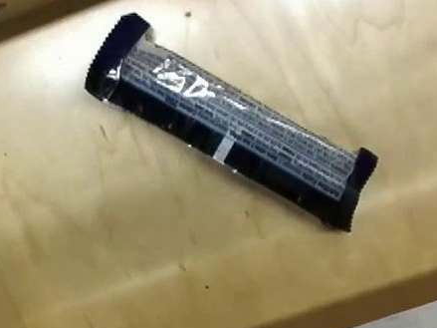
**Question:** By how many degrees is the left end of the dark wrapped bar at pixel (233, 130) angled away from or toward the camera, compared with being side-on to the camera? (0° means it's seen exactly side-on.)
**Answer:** toward by 3°

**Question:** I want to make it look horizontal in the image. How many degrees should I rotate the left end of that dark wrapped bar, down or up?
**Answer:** turn it down by 29°

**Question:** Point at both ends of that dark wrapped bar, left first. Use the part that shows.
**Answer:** (94, 52) and (365, 205)

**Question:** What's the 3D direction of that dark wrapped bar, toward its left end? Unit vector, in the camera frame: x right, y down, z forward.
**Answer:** x=-0.88, y=-0.47, z=-0.05

